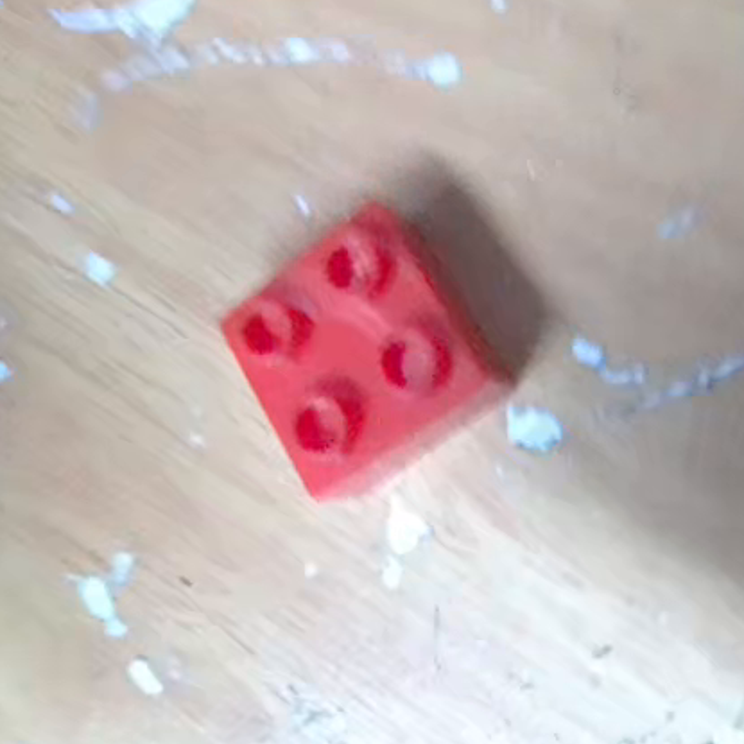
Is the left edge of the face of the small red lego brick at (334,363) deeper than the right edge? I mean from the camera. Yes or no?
yes

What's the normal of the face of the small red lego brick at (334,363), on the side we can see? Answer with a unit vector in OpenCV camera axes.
(-0.28, -0.05, -0.96)

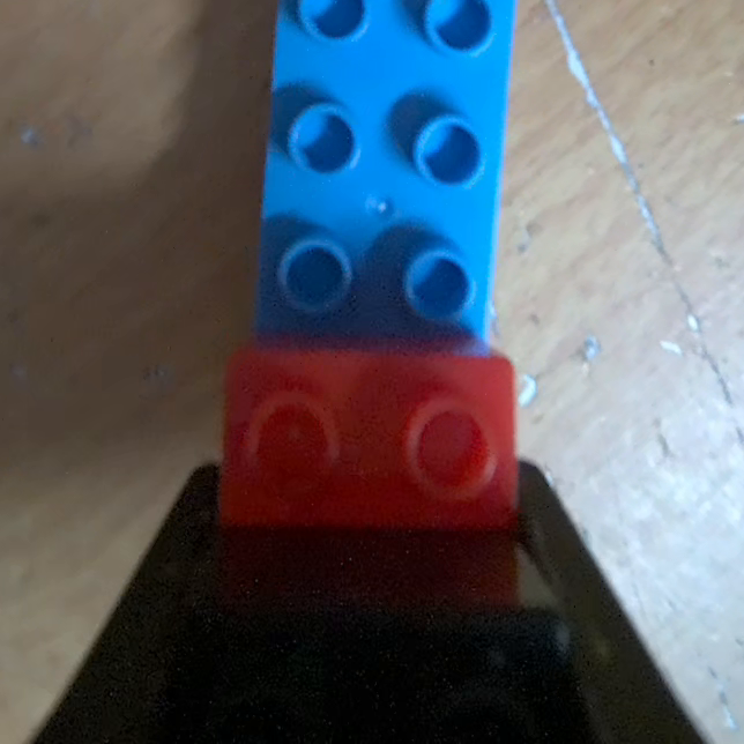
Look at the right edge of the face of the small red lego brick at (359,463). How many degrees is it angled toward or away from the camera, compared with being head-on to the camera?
away from the camera by 2 degrees

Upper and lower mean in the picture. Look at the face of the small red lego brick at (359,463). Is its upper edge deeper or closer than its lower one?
closer

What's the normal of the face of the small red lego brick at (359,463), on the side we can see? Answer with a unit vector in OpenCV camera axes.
(0.05, 0.26, -0.96)

